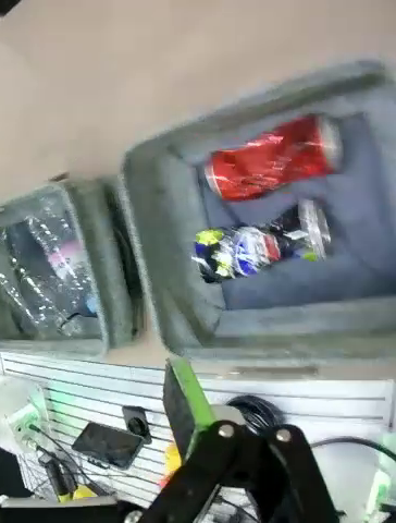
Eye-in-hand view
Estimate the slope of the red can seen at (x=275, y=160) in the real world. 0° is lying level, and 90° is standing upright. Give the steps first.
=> Ends: right (x=340, y=135); left (x=209, y=186)
Axis, left to right (right, down, forward): x=0.90, y=-0.27, z=-0.35
Up: x=-0.46, y=0.14, z=-0.87
Result: 9°
